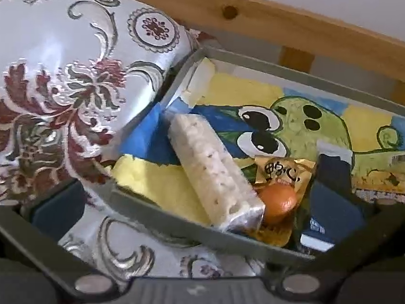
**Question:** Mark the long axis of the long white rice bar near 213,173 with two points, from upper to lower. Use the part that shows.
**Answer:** 176,112 and 251,232

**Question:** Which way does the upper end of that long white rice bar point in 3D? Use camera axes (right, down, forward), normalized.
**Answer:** x=-0.41, y=-0.66, z=0.63

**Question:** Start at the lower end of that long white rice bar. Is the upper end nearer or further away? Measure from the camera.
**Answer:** Further away.

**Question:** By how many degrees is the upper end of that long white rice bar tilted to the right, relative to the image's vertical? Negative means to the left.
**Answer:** -32

